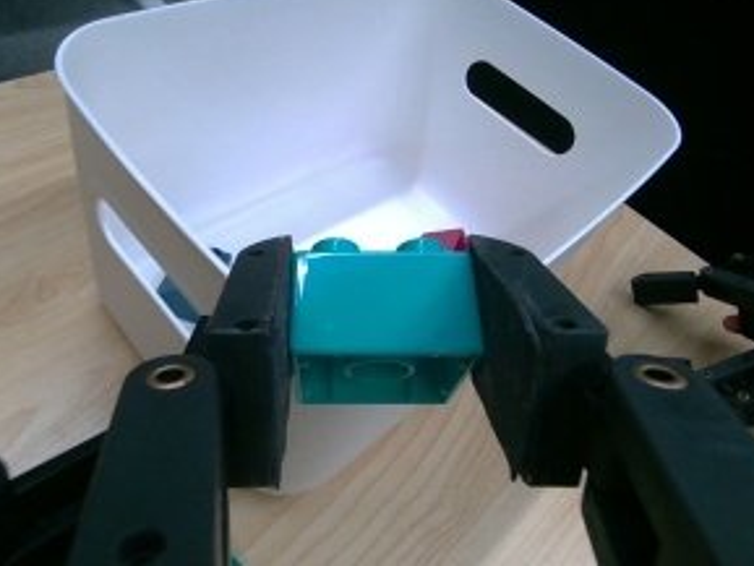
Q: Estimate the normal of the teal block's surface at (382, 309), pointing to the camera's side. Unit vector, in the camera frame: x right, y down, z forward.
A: [0.06, -0.43, -0.90]
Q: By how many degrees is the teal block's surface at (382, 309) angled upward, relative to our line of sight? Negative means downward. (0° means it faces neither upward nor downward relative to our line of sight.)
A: 23
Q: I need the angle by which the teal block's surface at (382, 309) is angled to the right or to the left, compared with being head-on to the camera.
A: 4° right
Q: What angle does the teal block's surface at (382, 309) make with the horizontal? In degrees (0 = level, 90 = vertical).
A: 18°
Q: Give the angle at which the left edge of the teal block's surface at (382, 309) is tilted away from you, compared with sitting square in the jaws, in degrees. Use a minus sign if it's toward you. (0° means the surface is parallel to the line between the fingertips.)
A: 1
